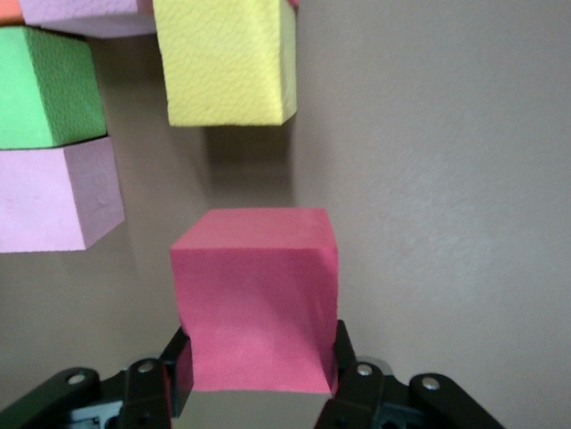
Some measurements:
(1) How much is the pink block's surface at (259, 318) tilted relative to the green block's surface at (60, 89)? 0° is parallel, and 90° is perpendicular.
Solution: 88°.
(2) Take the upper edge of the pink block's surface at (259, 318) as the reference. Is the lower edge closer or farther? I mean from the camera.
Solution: Farther.
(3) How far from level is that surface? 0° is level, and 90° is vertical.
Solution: 6°.
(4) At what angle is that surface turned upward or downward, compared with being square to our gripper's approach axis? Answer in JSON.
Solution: {"direction": "down", "degrees": 10}
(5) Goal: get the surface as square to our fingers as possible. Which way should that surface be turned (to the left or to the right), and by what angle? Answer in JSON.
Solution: {"turn": "right", "degrees": 4}
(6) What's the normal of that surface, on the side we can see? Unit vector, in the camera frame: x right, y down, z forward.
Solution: [-0.06, 0.26, -0.96]
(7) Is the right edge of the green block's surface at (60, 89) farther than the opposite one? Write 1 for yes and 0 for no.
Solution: 1
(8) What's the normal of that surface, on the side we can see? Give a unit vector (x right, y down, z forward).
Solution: [1.00, -0.03, -0.04]
